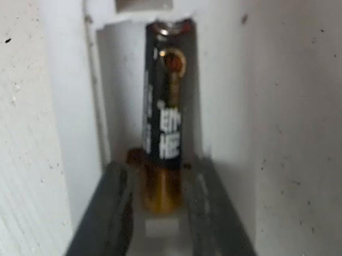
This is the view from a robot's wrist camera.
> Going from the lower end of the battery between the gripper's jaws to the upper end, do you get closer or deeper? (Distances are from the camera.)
Closer.
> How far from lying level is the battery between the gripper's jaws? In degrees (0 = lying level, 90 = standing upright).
34°.
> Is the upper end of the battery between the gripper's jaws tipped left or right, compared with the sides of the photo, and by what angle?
3° right.
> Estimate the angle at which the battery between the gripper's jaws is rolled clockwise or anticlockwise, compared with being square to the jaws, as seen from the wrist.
3° clockwise.
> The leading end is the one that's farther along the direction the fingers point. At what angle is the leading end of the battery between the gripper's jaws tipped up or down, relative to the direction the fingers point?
73° up.
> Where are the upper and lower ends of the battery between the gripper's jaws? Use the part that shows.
(x=169, y=18) and (x=158, y=213)
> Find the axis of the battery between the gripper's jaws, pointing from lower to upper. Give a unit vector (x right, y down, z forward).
x=0.06, y=-0.84, z=-0.53
